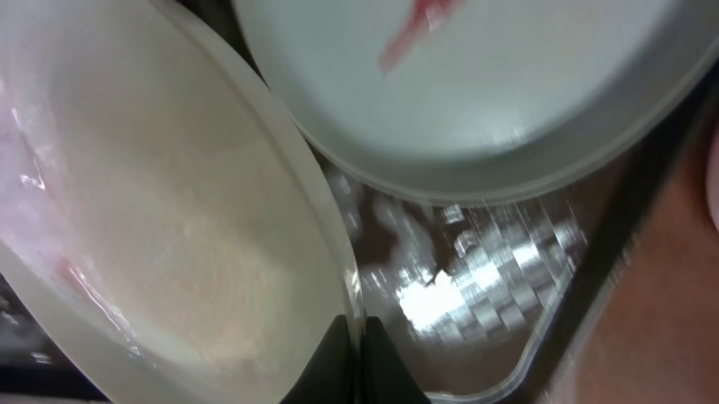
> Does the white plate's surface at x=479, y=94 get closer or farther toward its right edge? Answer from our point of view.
farther
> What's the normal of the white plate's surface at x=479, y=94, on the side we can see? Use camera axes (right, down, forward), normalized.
x=0.08, y=0.38, z=-0.92
